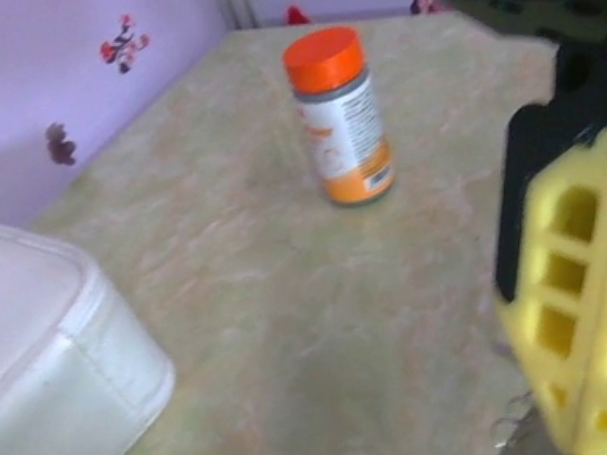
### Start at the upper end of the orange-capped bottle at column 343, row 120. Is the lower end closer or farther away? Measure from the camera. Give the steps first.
Ends: lower column 365, row 202; upper column 318, row 30
Axis, upper to lower (right, down, forward): x=0.29, y=0.80, z=0.53
Result: farther away

